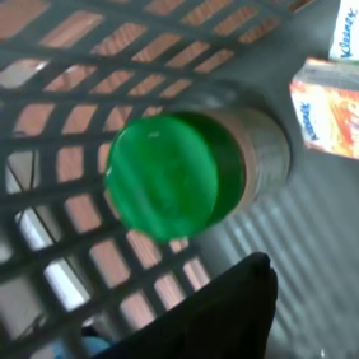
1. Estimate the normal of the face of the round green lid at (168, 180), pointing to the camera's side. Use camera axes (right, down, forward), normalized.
[-0.61, 0.21, -0.76]
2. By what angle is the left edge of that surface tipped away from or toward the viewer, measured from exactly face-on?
40 degrees away
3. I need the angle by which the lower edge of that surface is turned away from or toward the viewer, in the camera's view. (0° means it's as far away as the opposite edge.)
15 degrees away
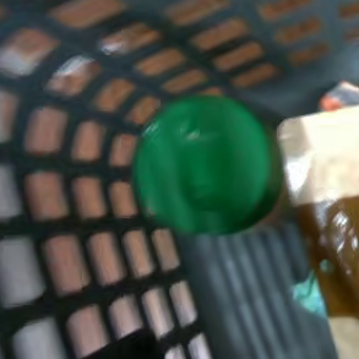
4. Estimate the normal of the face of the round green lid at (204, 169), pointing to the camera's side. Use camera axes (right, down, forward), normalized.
[-0.49, -0.09, -0.87]
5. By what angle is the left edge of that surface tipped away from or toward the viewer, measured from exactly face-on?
27 degrees away
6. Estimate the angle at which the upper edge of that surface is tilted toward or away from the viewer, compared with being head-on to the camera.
7 degrees away
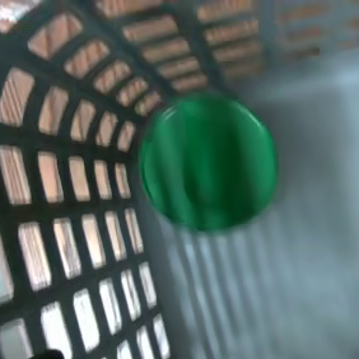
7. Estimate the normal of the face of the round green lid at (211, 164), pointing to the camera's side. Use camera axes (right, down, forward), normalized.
[-0.25, -0.02, -0.97]
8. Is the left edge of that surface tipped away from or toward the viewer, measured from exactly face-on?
away
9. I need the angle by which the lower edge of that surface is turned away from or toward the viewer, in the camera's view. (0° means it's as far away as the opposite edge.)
3 degrees toward
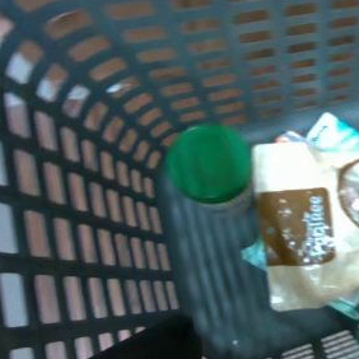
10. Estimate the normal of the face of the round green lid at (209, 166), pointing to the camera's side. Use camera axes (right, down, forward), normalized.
[-0.26, -0.26, -0.93]
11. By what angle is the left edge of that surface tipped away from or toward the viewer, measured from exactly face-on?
12 degrees away
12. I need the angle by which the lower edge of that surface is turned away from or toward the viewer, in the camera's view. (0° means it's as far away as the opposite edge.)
17 degrees toward
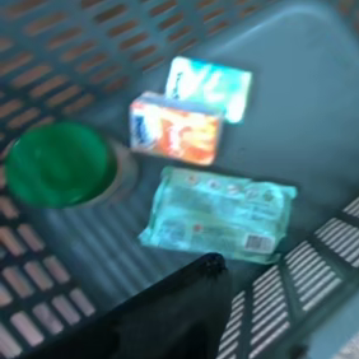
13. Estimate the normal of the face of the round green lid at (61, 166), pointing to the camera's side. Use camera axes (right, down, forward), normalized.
[-0.19, -0.07, -0.98]
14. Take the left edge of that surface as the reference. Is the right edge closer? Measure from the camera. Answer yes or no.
yes
